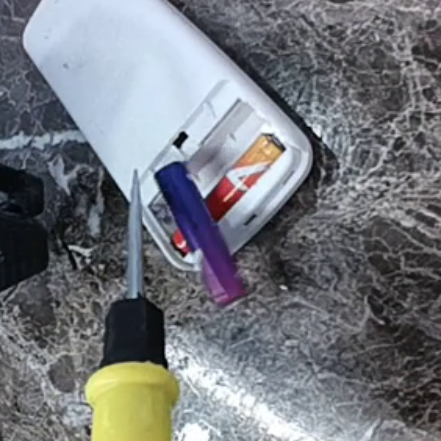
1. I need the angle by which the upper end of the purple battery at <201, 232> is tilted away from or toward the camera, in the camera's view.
4° away from the camera.
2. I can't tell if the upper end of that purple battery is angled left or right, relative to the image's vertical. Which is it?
Left.
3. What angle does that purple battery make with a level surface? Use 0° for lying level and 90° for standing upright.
16°.
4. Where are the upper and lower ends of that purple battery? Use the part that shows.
<166, 165> and <235, 300>
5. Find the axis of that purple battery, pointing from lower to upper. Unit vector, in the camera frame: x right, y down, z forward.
(-0.46, -0.89, 0.07)
